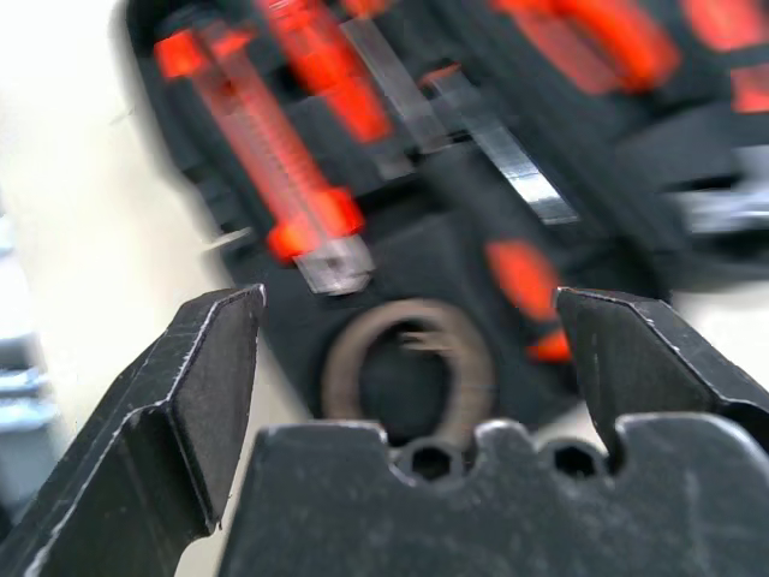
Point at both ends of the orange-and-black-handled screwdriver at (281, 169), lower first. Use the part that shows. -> (352, 294) and (196, 20)
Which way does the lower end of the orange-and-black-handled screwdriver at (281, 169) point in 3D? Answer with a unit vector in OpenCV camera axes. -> (0.49, 0.83, -0.27)
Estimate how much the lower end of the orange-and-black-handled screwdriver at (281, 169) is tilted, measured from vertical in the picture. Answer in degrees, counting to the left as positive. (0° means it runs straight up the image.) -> -30
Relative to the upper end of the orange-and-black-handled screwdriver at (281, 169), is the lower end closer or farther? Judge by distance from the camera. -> closer
